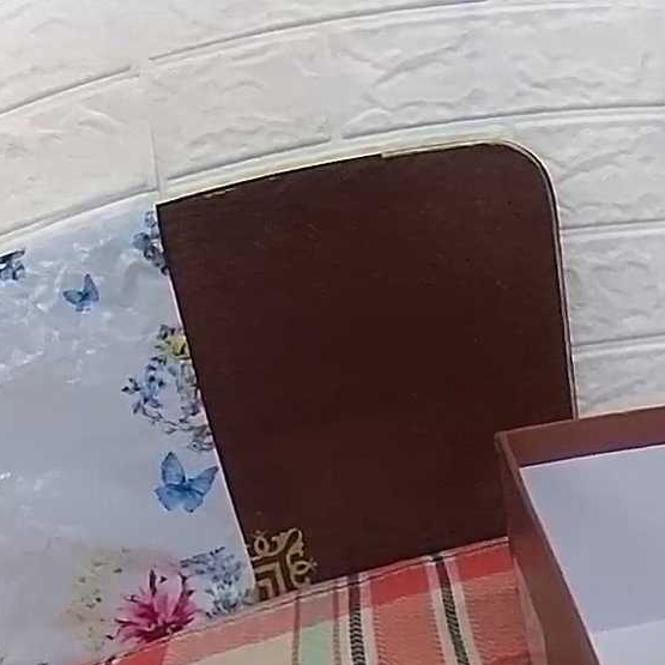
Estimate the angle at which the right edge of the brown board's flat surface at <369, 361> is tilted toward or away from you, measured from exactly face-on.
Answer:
away by 4°
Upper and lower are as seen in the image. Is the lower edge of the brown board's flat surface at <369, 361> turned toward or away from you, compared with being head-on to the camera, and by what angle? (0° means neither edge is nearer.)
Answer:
away by 8°
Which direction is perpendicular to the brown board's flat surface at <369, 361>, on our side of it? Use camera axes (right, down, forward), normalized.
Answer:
(0.03, 0.10, -0.99)
